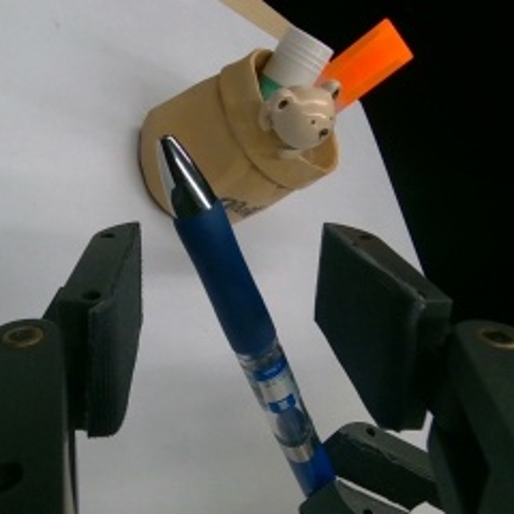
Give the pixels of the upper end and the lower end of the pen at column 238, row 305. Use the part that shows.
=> column 165, row 137 and column 319, row 490
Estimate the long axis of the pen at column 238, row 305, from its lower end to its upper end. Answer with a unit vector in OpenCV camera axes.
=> x=-0.36, y=-0.88, z=-0.33
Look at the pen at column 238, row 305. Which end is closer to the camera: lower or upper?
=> Upper.
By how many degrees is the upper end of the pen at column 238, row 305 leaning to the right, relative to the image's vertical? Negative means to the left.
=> -24
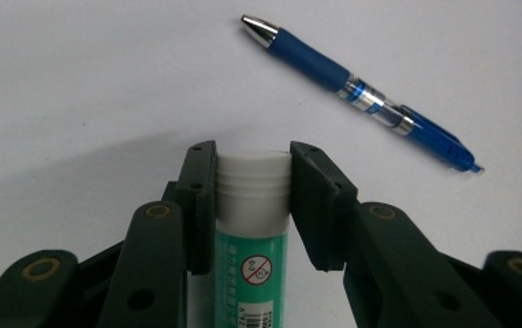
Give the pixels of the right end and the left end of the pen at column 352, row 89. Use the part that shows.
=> column 483, row 170 and column 240, row 20
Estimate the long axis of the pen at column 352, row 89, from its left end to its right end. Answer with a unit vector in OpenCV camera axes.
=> x=0.85, y=0.43, z=0.31
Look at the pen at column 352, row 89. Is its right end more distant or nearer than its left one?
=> More distant.
